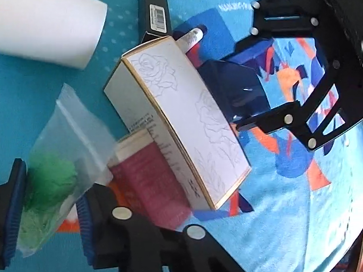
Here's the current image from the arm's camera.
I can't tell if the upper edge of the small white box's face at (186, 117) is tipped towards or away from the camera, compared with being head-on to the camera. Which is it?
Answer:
Away.
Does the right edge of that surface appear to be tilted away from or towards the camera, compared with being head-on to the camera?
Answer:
Away.
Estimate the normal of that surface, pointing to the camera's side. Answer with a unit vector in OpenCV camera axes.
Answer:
[0.54, -0.26, -0.80]
